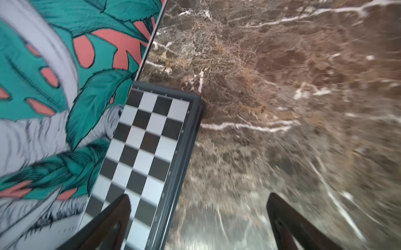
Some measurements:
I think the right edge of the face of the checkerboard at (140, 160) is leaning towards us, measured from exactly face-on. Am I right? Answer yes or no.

yes

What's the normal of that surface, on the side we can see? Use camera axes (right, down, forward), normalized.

x=-0.21, y=-0.21, z=-0.96

